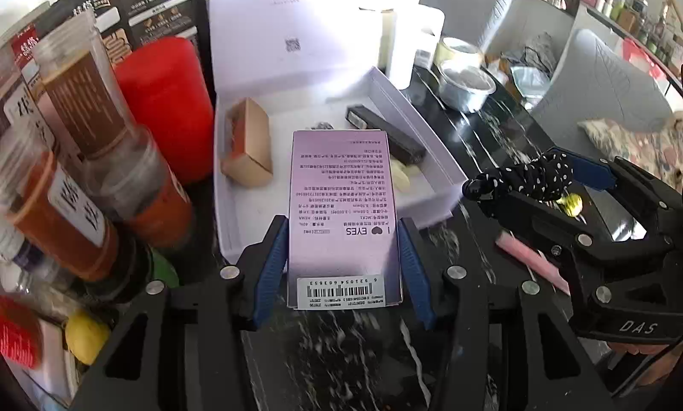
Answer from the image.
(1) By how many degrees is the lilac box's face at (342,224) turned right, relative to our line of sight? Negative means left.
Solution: 4
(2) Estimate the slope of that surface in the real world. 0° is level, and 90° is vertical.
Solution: 15°
